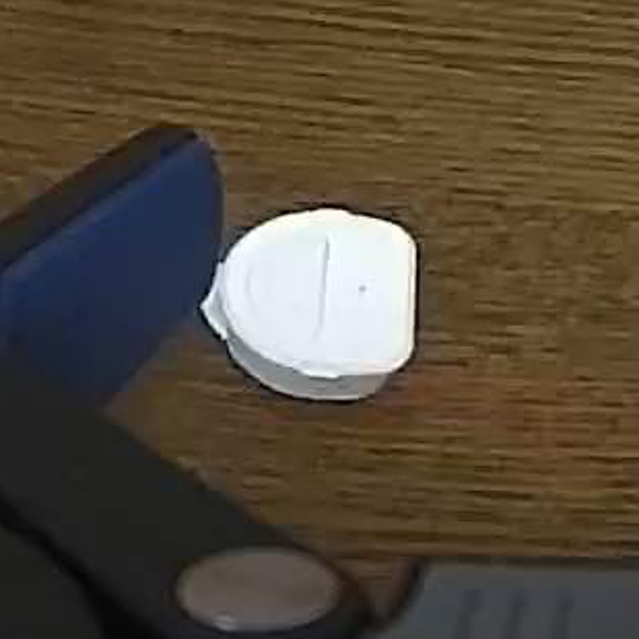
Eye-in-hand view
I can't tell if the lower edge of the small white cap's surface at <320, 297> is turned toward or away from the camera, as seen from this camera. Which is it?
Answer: toward
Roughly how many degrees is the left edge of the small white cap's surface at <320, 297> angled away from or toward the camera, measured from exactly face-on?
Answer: 1 degree toward
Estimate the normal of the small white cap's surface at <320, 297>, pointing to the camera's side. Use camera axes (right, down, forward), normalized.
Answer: x=0.02, y=-0.52, z=-0.85
